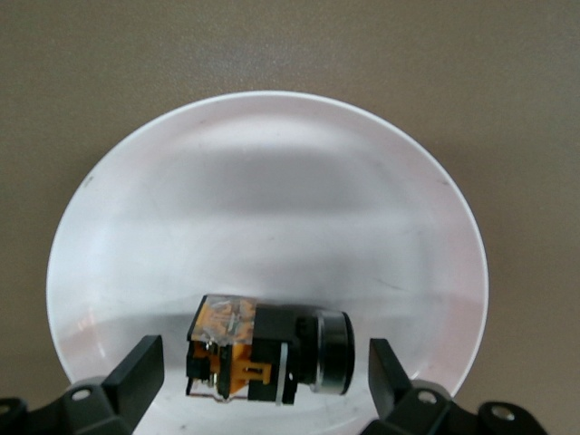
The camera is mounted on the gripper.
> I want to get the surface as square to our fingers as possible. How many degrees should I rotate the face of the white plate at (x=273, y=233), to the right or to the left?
Turn it to the left by 2 deg
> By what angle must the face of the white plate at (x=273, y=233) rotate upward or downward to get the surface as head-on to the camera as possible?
Turn it upward by 19 deg
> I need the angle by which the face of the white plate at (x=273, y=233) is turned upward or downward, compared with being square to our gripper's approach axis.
Downward by 10 deg
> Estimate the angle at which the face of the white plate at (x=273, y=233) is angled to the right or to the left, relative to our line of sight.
0 deg
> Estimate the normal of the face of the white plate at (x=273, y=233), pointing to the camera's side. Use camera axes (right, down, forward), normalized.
(0.04, 0.28, -0.96)
